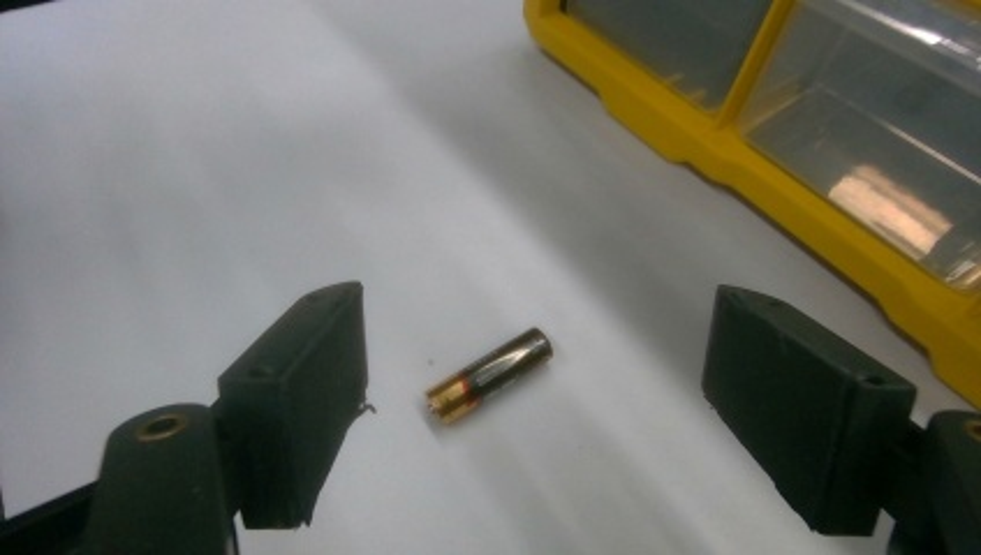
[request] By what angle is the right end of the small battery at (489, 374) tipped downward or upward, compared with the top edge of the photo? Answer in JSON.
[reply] {"direction": "up", "degrees": 32}
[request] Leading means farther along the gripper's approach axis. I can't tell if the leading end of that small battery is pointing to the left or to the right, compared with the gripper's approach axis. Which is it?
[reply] Right
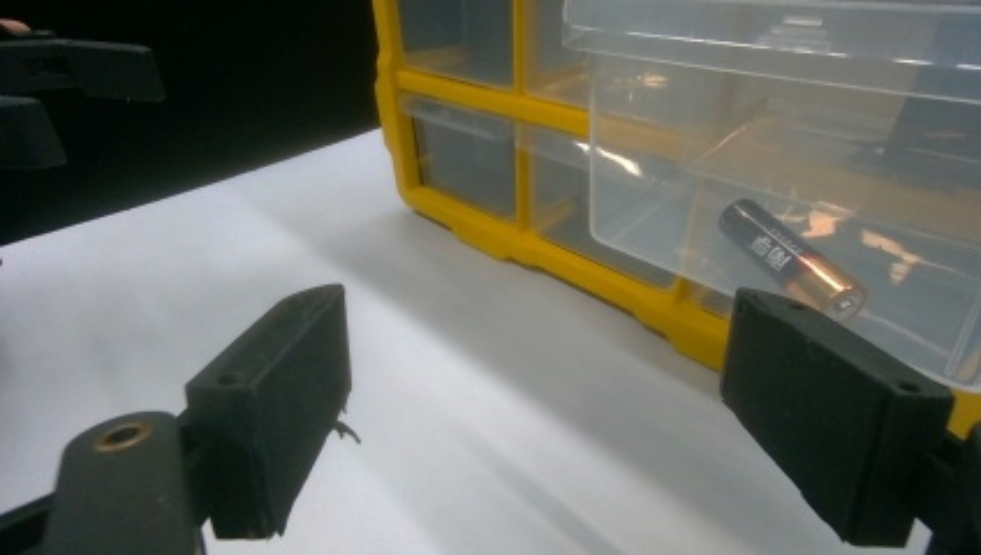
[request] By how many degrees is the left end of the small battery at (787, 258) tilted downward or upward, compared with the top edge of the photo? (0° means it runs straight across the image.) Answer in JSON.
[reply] {"direction": "up", "degrees": 39}
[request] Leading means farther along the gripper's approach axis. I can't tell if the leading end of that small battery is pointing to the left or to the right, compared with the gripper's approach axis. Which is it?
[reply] Left
